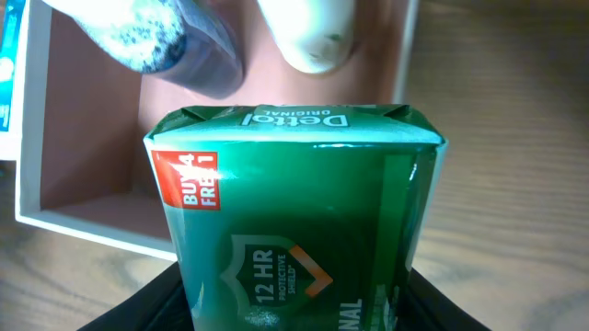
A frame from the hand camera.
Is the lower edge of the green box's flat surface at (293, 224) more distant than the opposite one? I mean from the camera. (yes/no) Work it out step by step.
Normal (right, down, forward): [-0.04, 0.38, -0.92]
Result: Yes

